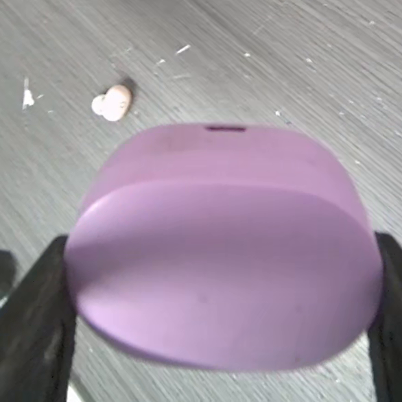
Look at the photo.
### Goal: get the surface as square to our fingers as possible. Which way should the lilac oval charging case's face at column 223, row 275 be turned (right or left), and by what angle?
Turn it right by 4°

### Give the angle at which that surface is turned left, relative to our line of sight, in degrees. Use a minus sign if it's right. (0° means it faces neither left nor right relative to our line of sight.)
4

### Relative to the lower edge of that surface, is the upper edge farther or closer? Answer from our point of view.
Closer

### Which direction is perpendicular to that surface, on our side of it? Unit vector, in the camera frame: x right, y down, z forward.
(-0.09, 0.54, -0.84)

